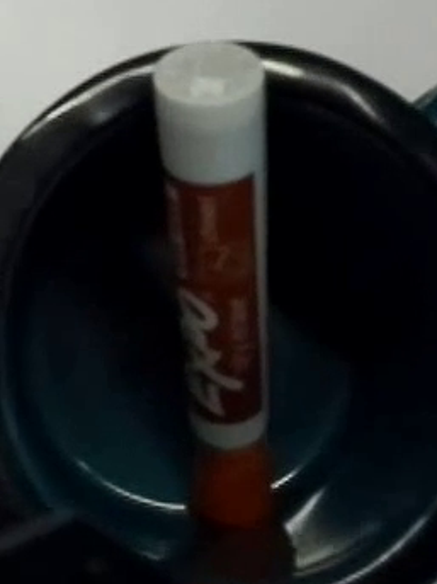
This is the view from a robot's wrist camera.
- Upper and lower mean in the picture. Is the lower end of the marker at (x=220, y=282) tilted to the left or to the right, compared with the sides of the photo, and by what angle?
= 3° to the right
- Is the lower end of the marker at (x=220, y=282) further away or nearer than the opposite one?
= further away
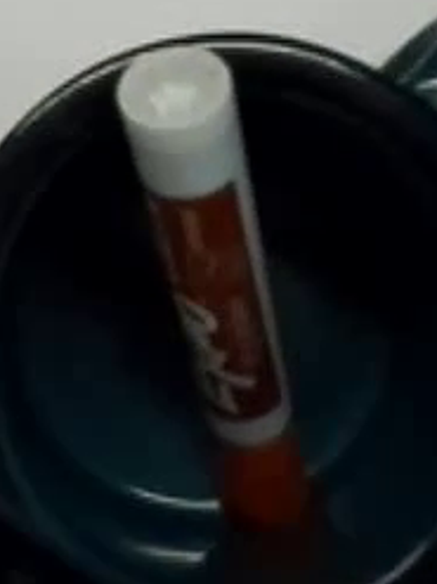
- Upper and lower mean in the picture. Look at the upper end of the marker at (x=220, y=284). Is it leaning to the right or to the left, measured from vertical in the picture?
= to the left
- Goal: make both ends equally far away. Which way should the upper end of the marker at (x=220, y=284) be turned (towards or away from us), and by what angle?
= turn it 50° away from us
